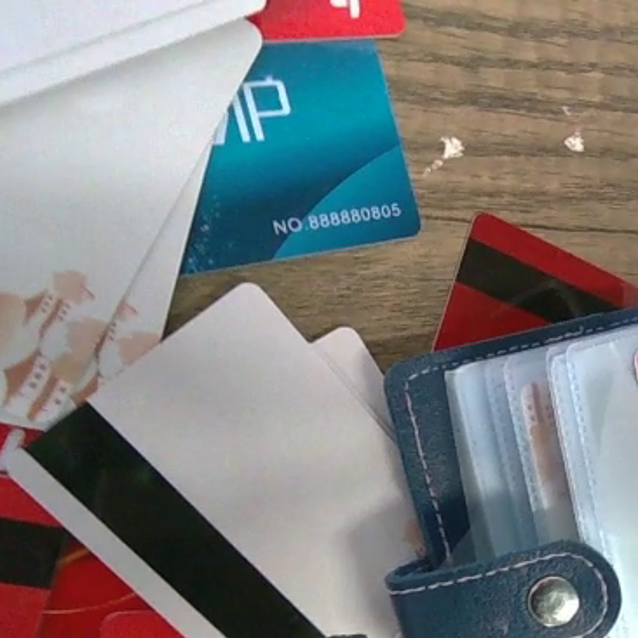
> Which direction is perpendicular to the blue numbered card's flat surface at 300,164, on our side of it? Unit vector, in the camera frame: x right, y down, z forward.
x=0.18, y=-0.14, z=-0.97
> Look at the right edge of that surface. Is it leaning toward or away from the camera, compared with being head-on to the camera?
away
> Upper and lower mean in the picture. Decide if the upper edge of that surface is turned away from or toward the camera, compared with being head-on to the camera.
away
